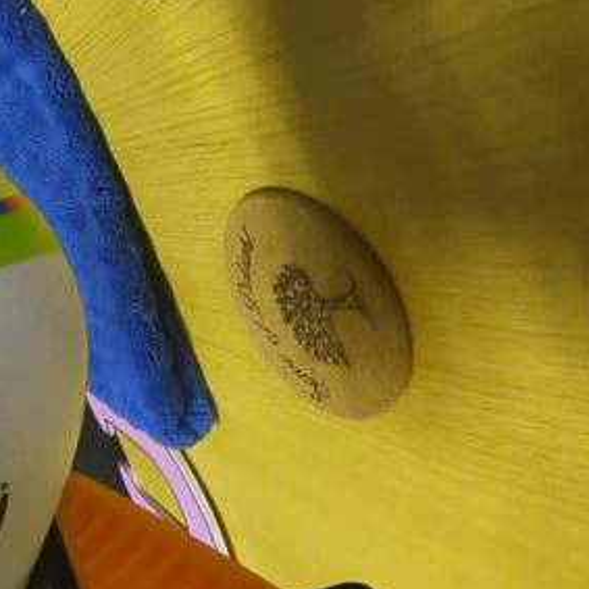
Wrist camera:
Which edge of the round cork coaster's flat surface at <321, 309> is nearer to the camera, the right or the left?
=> right
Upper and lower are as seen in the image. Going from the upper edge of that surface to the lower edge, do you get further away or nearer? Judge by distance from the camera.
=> further away
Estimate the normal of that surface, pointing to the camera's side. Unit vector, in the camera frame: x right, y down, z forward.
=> (-0.72, 0.49, -0.50)
